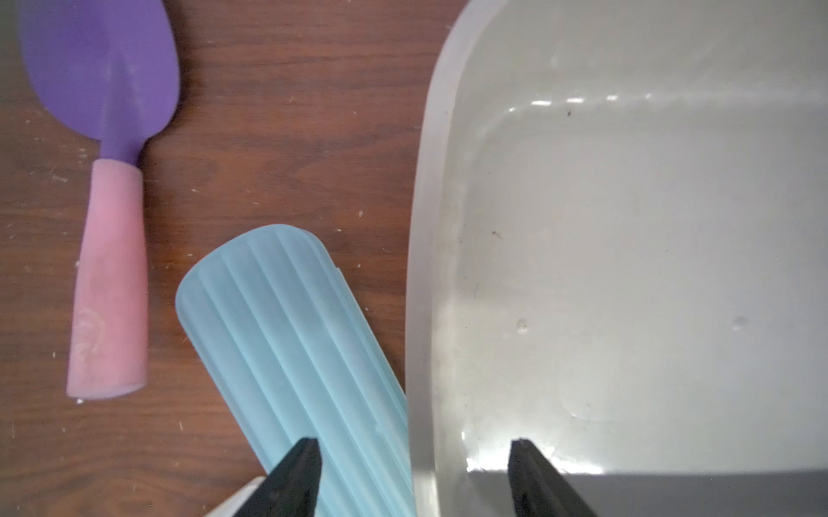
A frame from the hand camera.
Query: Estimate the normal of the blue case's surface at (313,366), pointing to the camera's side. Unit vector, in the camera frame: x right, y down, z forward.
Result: x=-0.01, y=0.02, z=-1.00
